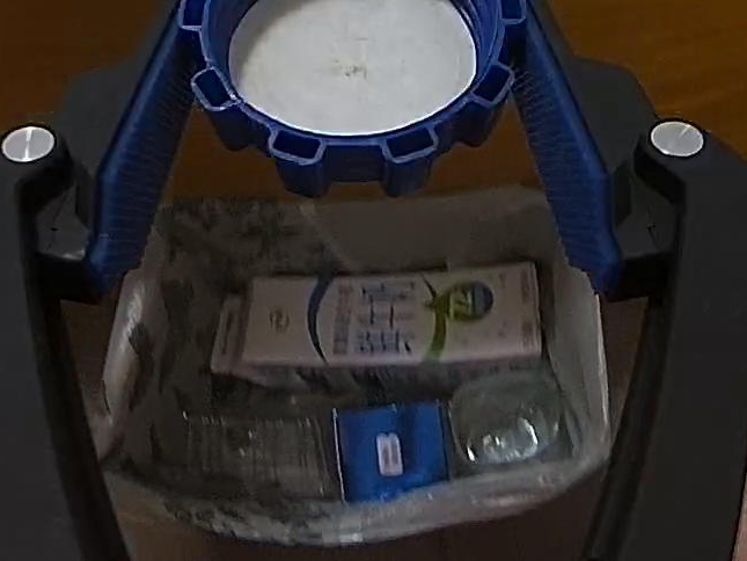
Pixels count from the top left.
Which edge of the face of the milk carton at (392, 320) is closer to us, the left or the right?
the right edge
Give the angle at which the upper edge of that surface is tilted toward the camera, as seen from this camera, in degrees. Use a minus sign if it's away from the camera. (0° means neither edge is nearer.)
-18
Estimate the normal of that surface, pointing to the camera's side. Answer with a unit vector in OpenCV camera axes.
[-0.22, -0.35, -0.91]
